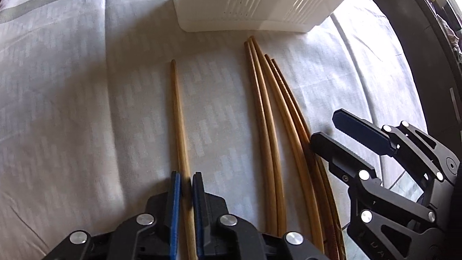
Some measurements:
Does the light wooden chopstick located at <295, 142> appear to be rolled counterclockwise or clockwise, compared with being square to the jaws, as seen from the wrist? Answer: Counterclockwise.
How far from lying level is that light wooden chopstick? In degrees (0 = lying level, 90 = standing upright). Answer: 0 degrees.
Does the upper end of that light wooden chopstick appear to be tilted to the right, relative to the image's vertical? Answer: Nope.
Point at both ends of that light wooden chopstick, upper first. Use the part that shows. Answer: <251, 36> and <319, 253>
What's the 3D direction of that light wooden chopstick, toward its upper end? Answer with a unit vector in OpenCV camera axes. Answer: (-0.32, -0.94, 0.11)
